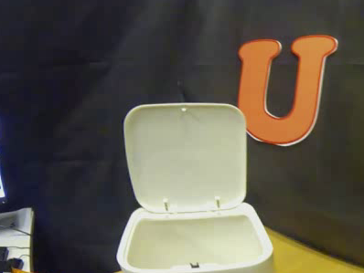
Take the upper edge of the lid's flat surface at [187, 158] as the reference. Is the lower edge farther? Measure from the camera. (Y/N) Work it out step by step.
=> Normal (right, down, forward): [-0.03, 0.23, -0.97]
Result: Y
